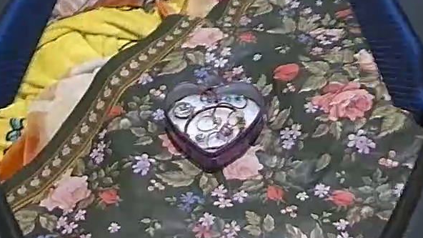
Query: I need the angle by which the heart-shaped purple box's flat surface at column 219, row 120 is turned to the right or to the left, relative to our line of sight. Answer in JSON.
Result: {"direction": "left", "degrees": 8}
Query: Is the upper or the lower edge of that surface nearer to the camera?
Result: lower
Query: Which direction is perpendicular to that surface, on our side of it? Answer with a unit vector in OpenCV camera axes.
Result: x=-0.12, y=-0.61, z=-0.79
